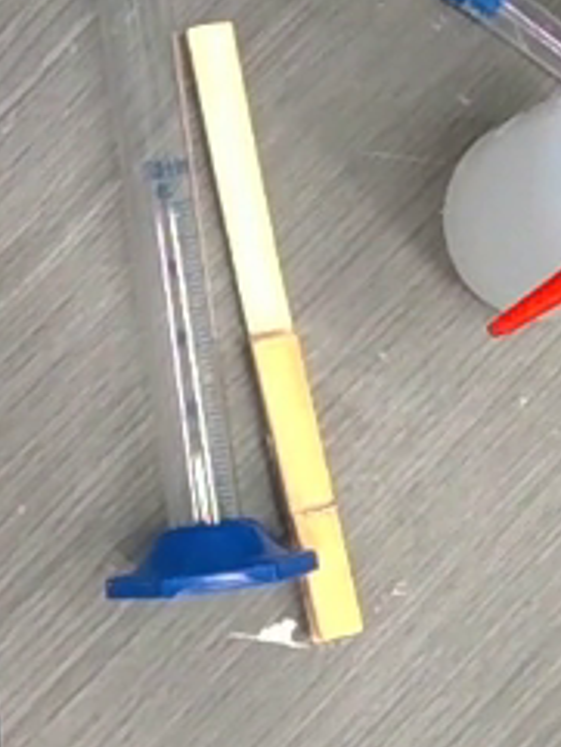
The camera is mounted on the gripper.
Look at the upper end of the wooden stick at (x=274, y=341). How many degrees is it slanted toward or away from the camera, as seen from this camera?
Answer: Away from the camera by 4°
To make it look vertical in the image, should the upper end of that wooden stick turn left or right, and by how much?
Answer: Turn it right by 13°
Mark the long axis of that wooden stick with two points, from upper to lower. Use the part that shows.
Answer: (x=204, y=25) and (x=341, y=638)
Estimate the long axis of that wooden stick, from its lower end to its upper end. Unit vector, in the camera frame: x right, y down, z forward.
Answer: (-0.21, -0.98, 0.05)
